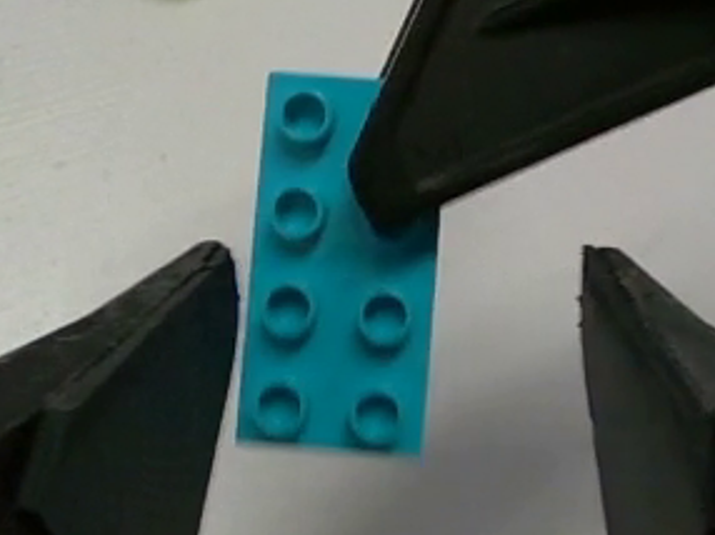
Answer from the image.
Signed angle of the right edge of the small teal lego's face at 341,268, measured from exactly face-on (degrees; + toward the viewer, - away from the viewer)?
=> 1
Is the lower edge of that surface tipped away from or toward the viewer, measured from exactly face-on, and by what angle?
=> 0°.
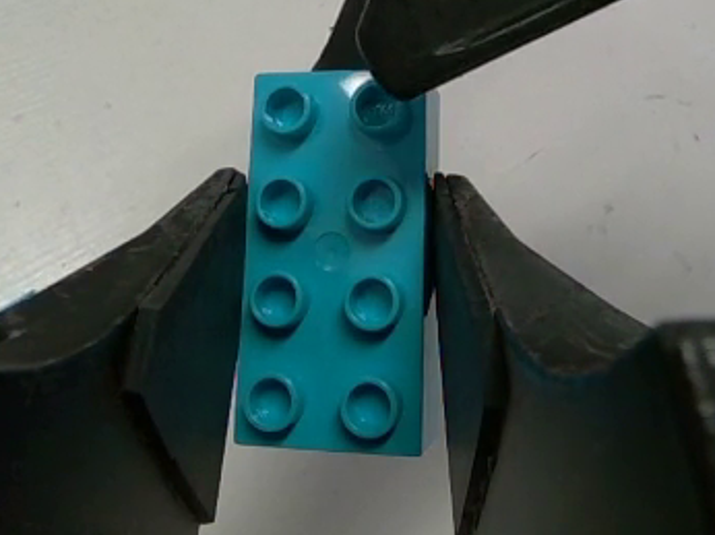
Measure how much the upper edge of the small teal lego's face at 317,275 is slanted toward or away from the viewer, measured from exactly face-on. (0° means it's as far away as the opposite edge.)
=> 2° away from the viewer.
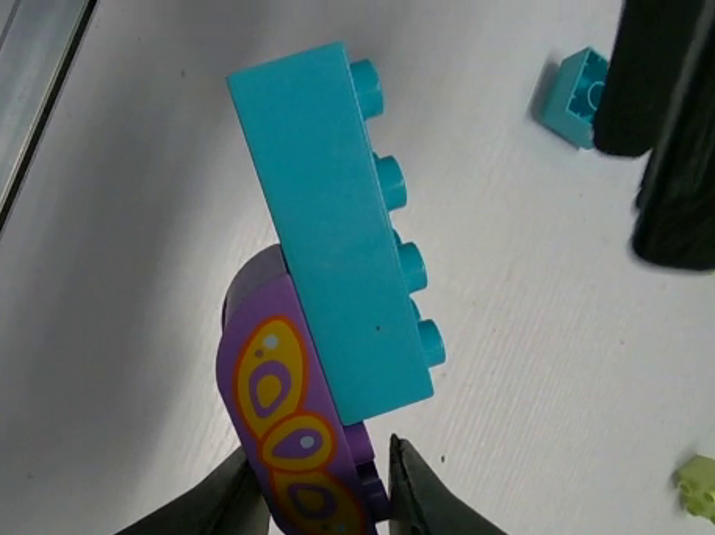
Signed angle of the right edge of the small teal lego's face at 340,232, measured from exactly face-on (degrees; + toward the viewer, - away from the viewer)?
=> -6
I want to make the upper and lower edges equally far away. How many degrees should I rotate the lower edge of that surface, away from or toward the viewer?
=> Turn it 8° toward the viewer.
